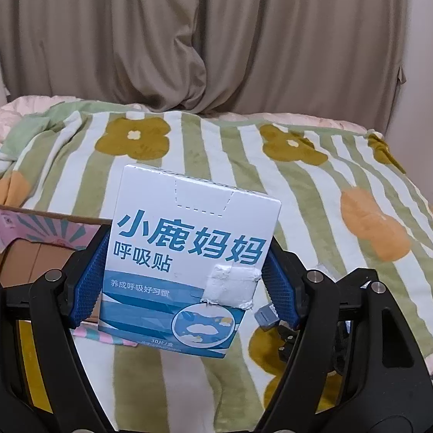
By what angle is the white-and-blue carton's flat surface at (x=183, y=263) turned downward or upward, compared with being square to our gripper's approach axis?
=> 17 deg up
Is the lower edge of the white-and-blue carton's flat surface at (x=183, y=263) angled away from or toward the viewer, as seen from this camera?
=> away
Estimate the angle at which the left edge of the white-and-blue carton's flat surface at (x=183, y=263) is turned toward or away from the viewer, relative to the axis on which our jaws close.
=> 3 deg away
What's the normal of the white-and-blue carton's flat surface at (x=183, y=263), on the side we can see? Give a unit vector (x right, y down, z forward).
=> x=0.08, y=0.17, z=-0.98
